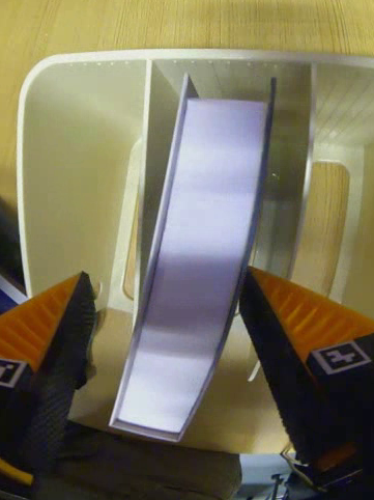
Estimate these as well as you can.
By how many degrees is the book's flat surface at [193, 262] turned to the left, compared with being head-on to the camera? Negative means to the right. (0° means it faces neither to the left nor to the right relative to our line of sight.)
8
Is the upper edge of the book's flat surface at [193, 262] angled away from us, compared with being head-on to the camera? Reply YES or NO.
NO
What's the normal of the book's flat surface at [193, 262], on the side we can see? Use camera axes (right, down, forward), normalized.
x=-0.16, y=0.15, z=-0.98
